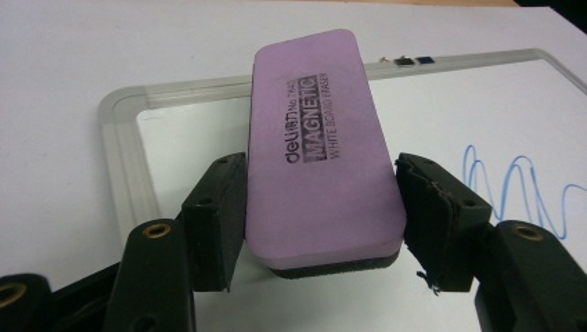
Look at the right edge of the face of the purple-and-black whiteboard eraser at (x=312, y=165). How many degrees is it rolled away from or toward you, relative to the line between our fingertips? 6 degrees toward
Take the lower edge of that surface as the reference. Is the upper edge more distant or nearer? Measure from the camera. more distant
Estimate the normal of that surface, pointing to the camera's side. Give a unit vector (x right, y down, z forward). (-0.11, -0.53, -0.84)
